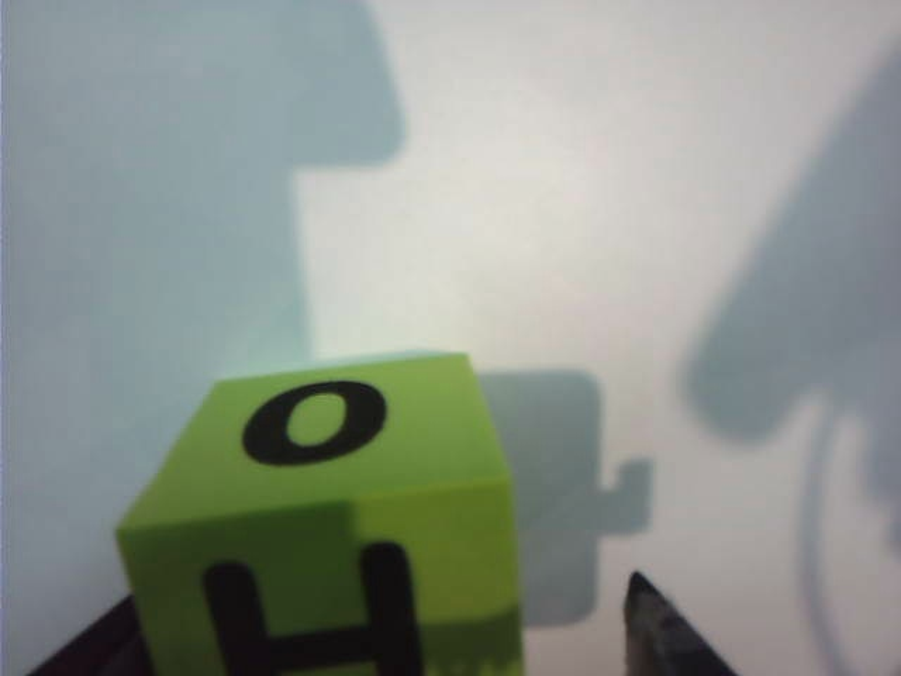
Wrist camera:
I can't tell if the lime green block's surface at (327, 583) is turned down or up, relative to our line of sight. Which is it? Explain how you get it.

Normal (right, down, forward): (0.10, 0.24, -0.97)
Result: Down.

